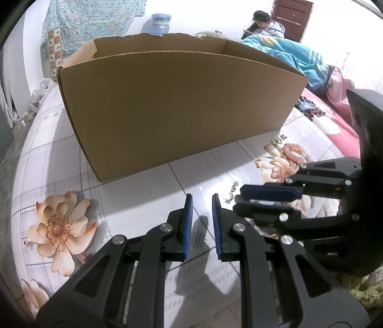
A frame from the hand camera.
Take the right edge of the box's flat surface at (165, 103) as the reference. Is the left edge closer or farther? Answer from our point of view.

Closer

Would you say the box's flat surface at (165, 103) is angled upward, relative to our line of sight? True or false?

False

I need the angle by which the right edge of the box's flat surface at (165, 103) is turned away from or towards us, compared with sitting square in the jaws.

Away from us by 29 degrees

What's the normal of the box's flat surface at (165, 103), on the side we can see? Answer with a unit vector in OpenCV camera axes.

x=0.45, y=0.75, z=-0.49

